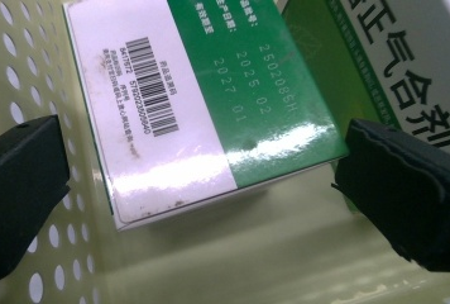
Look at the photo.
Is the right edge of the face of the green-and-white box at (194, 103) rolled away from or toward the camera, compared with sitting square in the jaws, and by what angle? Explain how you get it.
Normal (right, down, forward): x=0.17, y=-0.24, z=-0.96
Line between the fingertips: x=0.99, y=0.00, z=0.15
Result: 1° away
